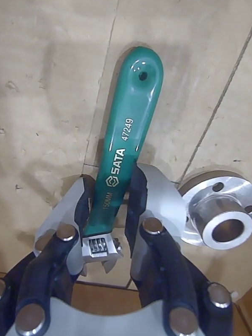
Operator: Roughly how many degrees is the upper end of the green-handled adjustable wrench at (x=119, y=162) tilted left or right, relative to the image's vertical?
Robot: 15° right
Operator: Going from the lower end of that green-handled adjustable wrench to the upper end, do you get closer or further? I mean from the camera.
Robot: closer
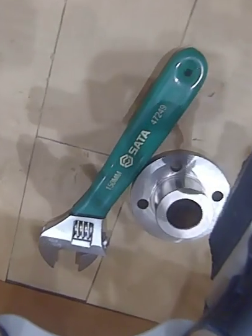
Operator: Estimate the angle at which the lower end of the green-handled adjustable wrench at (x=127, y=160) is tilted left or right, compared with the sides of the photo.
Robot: 33° left
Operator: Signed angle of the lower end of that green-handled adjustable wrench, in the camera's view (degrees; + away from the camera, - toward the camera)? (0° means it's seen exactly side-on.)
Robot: 24
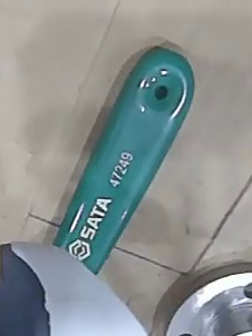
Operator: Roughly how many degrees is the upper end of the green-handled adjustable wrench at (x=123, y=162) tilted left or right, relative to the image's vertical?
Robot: 26° right
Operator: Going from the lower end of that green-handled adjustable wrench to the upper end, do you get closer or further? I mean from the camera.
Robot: closer
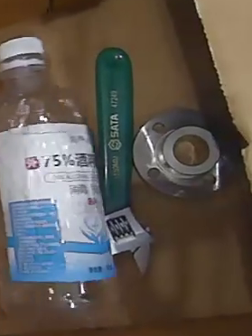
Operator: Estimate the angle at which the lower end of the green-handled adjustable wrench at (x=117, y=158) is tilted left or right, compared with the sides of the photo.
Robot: 5° right
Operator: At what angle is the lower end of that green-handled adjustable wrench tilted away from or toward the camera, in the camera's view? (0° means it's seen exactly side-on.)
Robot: 3° toward
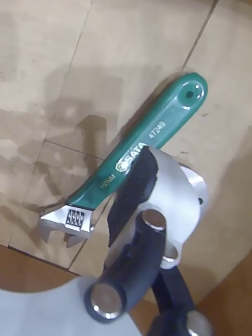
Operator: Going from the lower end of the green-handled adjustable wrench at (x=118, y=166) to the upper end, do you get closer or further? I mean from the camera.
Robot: closer
